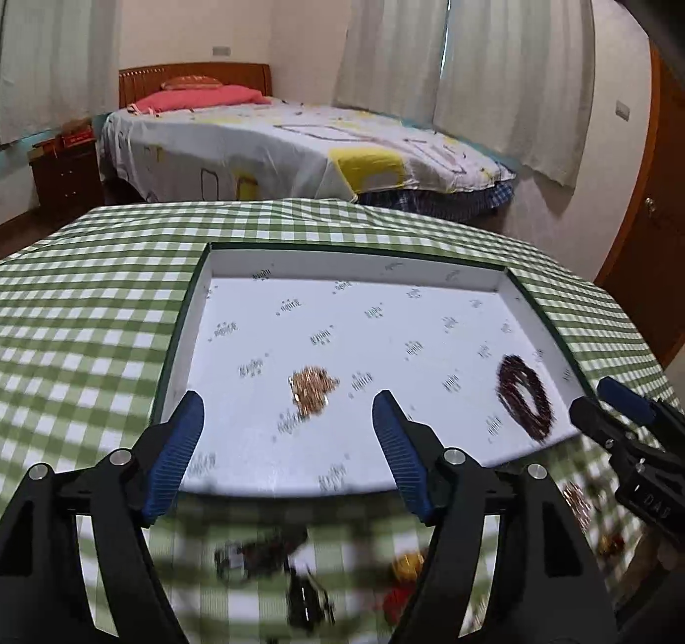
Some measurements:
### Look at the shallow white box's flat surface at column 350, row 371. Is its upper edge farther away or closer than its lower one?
Farther away.

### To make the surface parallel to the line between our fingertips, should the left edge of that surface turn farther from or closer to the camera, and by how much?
Turn it farther from the camera by 3 deg.

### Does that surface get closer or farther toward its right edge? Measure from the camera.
Farther.

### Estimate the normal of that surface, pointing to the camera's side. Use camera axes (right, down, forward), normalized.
[0.19, -0.72, -0.67]

